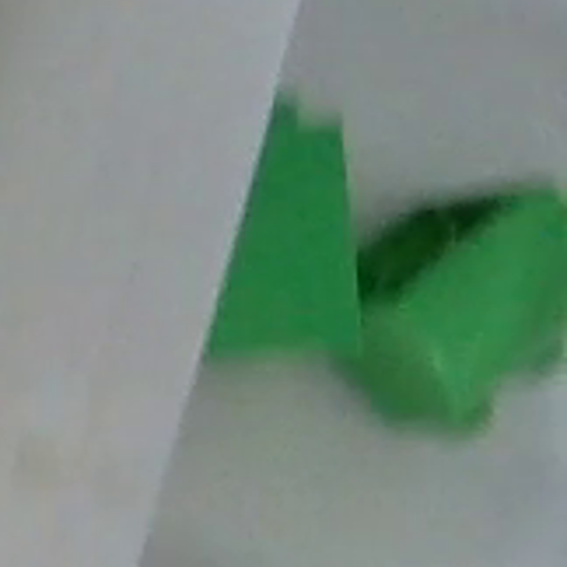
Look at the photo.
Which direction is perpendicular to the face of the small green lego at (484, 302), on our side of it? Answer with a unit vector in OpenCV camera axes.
[0.51, 0.08, -0.86]
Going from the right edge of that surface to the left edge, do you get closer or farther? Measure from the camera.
closer
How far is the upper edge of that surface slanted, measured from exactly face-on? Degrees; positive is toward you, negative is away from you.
7
